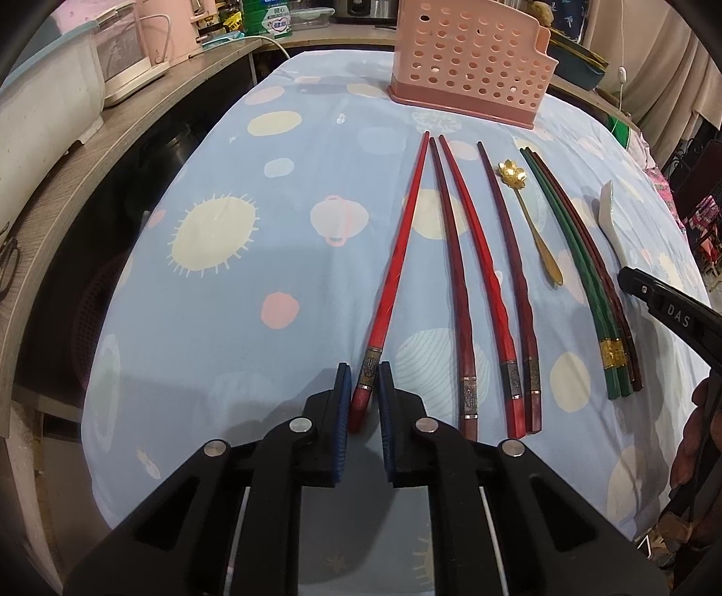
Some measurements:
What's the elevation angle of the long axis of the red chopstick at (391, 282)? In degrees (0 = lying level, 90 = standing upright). 0 degrees
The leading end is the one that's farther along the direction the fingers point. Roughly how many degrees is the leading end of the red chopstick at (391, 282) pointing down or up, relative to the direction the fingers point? up by 47 degrees
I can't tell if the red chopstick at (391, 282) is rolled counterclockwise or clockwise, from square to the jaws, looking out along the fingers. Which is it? clockwise
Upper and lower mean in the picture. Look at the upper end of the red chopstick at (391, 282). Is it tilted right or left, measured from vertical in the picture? right
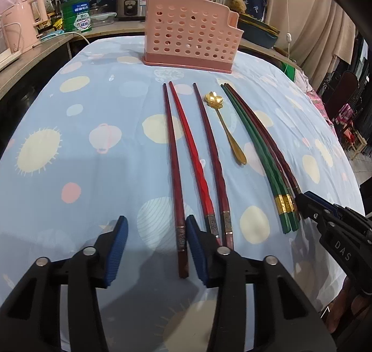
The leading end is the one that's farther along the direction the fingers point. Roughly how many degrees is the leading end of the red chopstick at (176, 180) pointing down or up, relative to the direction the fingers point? up by 46 degrees
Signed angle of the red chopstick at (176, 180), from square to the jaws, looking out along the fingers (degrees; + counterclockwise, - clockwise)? 2
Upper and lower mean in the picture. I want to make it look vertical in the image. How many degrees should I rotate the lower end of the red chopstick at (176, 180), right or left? turn it left by 6 degrees
